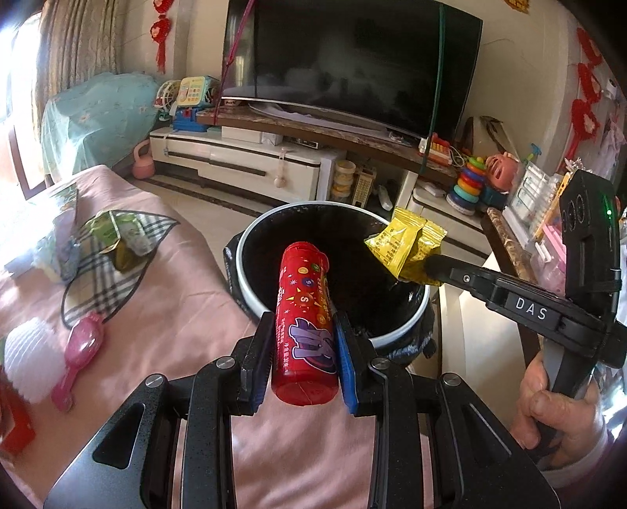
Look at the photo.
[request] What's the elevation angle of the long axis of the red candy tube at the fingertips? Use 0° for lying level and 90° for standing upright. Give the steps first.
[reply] Ends: lower (305, 405); upper (303, 242)
Axis, upper to lower (right, down, forward): (0.04, 0.61, -0.79)
Up: (0.13, -0.70, -0.70)
Result: 8 degrees
